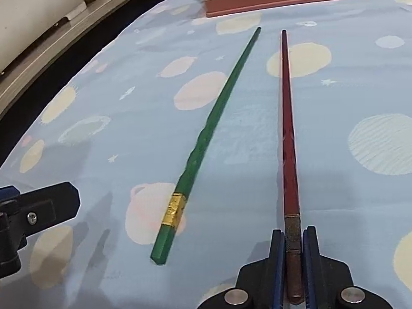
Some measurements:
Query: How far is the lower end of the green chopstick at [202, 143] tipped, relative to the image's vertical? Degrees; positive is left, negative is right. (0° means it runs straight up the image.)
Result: 24
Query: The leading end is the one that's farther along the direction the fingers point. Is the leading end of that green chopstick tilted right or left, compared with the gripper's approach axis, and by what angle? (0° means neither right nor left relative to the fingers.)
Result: 9 degrees right
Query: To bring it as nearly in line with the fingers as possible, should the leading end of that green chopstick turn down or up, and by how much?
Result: Turn it 37 degrees down
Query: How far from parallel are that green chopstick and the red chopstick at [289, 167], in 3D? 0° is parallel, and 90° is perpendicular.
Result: 11 degrees
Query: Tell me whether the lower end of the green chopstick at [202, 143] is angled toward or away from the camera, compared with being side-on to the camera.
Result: Toward
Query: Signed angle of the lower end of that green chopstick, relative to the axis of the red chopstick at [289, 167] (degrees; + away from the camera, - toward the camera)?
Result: 7
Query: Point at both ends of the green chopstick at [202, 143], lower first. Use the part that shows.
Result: [156, 264] and [259, 27]
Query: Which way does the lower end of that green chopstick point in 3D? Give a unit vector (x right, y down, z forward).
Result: (-0.31, 0.75, -0.58)
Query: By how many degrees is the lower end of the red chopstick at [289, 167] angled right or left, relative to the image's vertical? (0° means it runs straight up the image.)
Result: 3 degrees right
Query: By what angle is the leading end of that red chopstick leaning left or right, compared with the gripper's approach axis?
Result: 3 degrees left
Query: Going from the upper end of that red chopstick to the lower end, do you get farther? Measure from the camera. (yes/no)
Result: No
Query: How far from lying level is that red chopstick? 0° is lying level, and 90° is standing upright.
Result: 2 degrees
